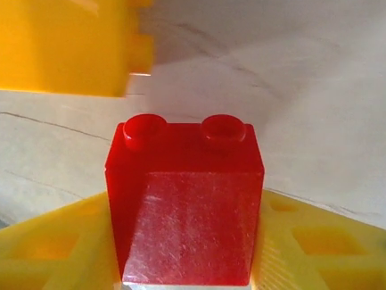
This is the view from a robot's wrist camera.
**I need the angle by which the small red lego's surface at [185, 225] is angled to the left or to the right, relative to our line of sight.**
5° to the left

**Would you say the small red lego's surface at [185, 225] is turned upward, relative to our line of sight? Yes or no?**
no

